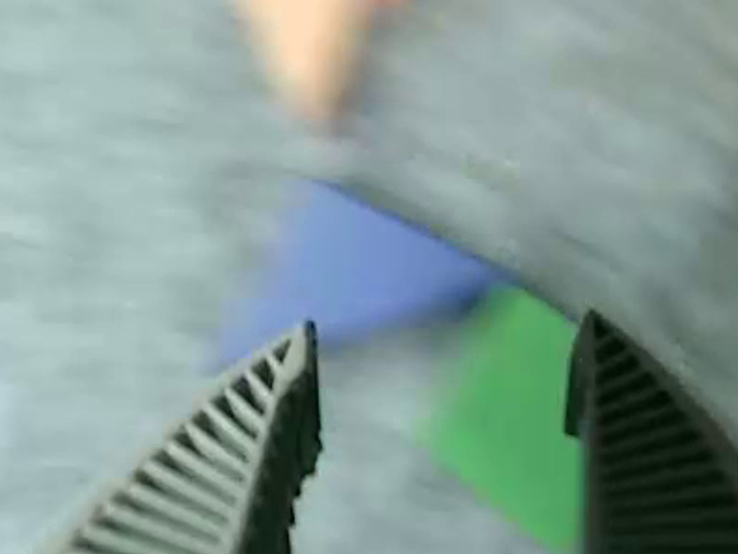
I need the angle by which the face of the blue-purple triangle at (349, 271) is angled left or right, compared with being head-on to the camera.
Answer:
23° left.
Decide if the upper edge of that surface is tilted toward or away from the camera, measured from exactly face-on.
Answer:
Away.
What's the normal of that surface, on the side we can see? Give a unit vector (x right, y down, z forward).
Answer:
(-0.36, -0.17, -0.92)
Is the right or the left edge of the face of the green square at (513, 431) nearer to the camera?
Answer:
Right.
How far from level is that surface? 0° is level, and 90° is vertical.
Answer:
2°.
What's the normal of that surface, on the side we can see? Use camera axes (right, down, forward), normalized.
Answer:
(-0.37, -0.15, -0.92)
